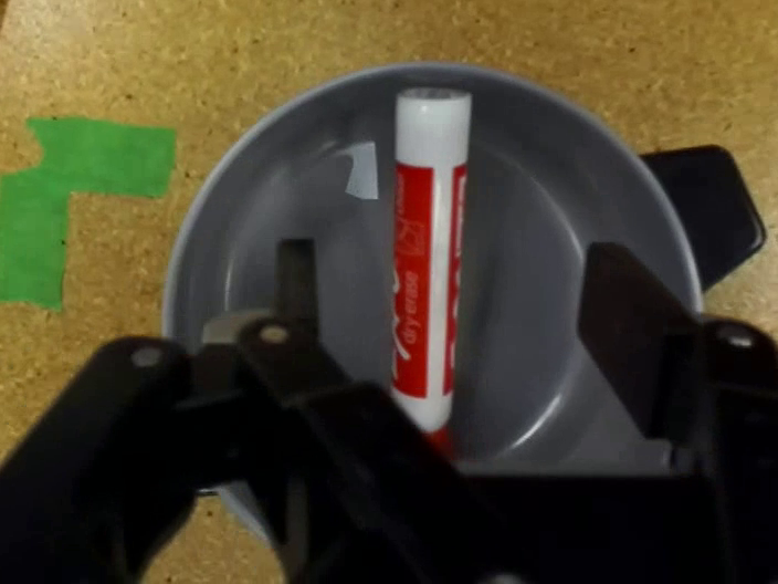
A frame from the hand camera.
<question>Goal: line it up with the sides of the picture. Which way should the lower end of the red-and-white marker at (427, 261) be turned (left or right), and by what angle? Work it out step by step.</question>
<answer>Ends: lower (418, 437); upper (436, 90)
Result: Turn it right by 3°</answer>
